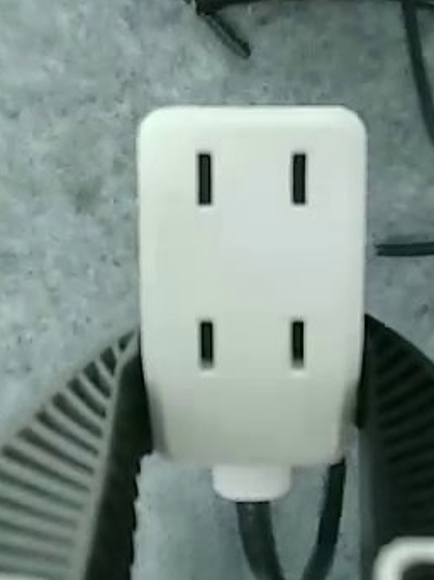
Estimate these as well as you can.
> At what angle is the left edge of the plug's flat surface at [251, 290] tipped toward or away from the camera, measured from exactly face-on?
2 degrees away.
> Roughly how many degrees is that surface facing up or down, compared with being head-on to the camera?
15 degrees down.
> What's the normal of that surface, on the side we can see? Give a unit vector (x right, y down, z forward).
(-0.09, 0.26, -0.96)
